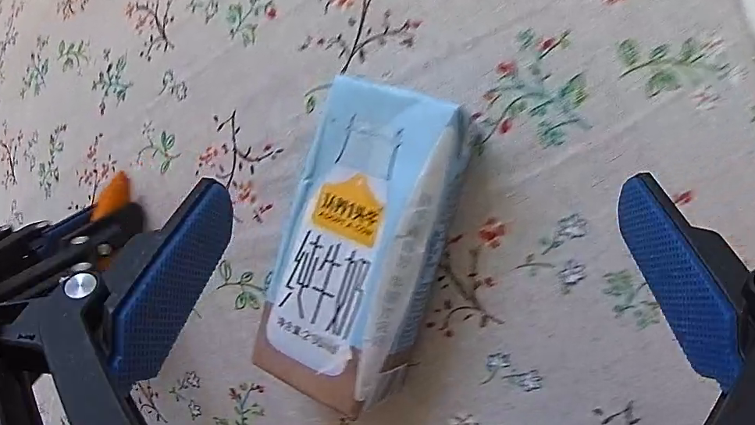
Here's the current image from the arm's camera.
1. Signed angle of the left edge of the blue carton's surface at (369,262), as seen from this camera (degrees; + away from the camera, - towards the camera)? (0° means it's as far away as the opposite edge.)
26
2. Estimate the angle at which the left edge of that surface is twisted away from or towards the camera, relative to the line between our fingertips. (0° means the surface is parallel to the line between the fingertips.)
19° away
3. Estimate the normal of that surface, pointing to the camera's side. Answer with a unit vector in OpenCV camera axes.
[-0.42, -0.04, -0.91]
